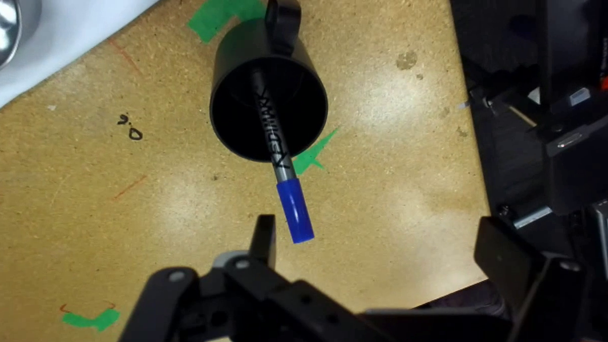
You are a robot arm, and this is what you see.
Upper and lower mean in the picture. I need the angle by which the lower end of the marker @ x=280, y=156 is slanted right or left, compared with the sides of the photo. Right by 16 degrees.
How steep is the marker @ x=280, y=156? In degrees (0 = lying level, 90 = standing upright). 48 degrees.
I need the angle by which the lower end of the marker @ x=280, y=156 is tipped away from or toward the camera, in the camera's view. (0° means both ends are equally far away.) Toward by 15 degrees.
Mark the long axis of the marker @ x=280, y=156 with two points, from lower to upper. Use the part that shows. x=304, y=241 and x=254, y=67
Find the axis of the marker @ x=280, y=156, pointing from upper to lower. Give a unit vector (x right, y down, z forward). (0.28, 0.94, -0.19)
